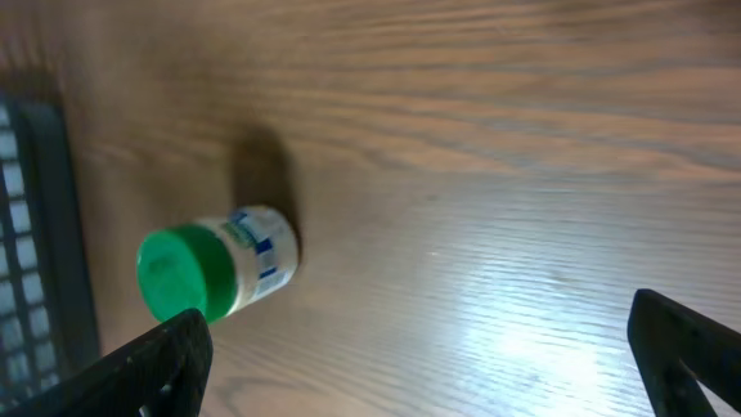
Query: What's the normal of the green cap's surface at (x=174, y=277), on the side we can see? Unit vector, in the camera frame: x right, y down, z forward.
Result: x=-0.50, y=0.20, z=-0.84
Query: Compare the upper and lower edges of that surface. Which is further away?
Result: lower
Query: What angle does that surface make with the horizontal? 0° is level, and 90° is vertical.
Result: 1 deg
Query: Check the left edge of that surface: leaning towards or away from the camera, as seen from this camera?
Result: away
